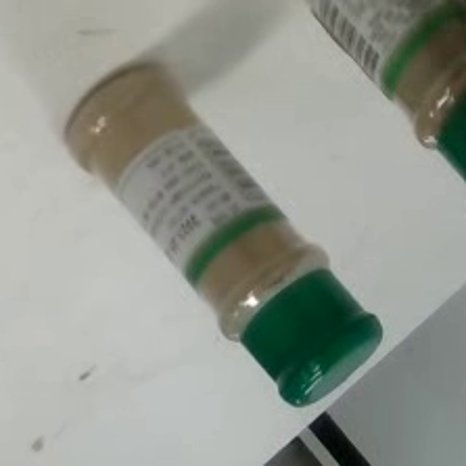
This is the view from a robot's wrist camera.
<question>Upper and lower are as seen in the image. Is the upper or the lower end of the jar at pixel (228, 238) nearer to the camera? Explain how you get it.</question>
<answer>Ends: upper (96, 85); lower (348, 376)
Axis, lower to upper (right, down, forward): x=-0.60, y=-0.71, z=0.37
Result: The lower end.</answer>
